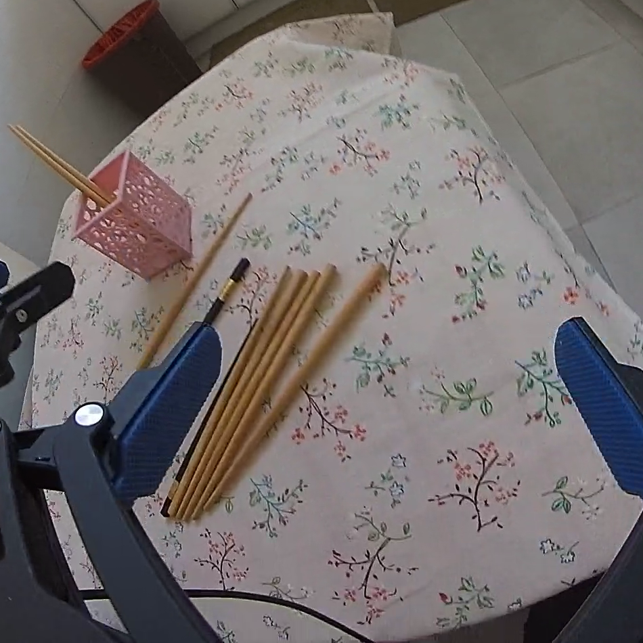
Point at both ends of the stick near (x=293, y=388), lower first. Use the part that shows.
(x=206, y=509) and (x=380, y=263)
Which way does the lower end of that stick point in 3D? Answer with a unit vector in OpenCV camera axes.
[-0.57, 0.82, 0.06]
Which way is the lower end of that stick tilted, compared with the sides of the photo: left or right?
Left
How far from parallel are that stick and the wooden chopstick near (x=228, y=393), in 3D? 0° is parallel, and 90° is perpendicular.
9 deg
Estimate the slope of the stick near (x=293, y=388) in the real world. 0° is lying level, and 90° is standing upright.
0 deg
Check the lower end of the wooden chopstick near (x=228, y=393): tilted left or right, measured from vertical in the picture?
Left
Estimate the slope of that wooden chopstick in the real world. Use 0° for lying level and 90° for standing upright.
0 deg
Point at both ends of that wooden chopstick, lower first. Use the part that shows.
(x=169, y=516) and (x=292, y=270)
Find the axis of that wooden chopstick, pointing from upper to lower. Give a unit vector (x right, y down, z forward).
[-0.46, 0.89, -0.03]
